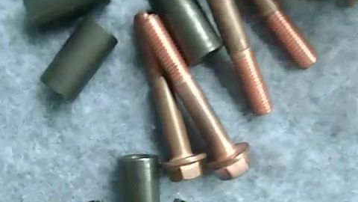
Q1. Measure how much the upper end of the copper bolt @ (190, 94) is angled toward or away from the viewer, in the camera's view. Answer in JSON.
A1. {"direction": "toward", "degrees": 3}

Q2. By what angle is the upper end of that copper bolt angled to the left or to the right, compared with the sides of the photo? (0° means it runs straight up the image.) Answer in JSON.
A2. {"direction": "left", "degrees": 30}

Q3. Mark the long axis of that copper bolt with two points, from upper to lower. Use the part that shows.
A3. (142, 10) and (238, 176)

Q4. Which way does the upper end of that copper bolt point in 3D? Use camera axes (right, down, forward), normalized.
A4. [-0.50, -0.86, -0.04]

